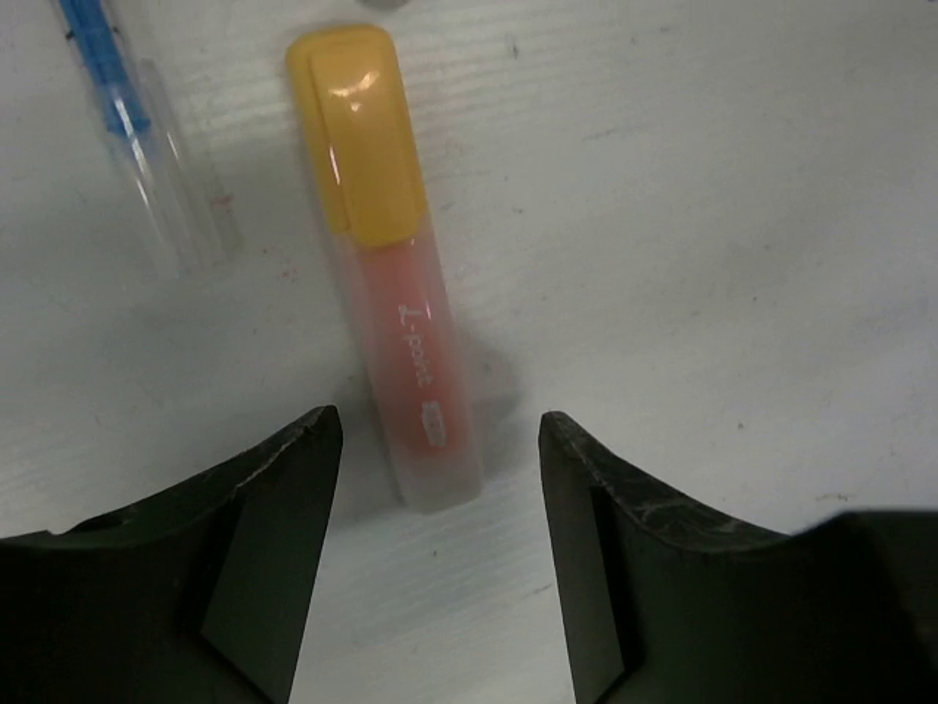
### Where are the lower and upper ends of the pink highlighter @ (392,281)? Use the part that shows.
(446,506) and (331,28)

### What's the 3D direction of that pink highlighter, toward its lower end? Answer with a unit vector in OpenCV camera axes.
[0.18, 0.91, 0.38]

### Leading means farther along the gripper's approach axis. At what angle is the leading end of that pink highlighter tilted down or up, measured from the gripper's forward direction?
63° up

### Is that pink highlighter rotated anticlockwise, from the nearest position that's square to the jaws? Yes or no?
yes

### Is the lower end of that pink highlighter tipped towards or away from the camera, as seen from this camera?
away

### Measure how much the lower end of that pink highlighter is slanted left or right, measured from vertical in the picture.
14° right

